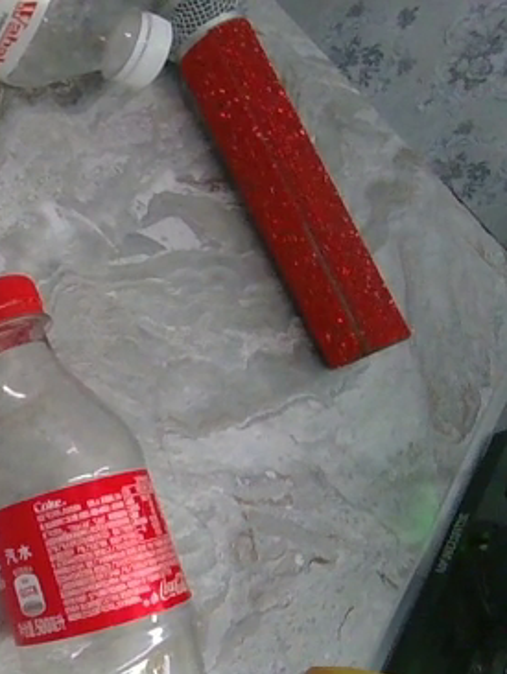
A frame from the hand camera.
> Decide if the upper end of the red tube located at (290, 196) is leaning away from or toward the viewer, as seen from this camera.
away
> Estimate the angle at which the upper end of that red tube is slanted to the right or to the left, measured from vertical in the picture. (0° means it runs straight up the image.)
26 degrees left
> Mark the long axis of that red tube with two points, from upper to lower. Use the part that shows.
(208, 32) and (368, 355)
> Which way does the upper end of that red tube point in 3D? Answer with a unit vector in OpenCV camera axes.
[-0.42, -0.91, 0.07]
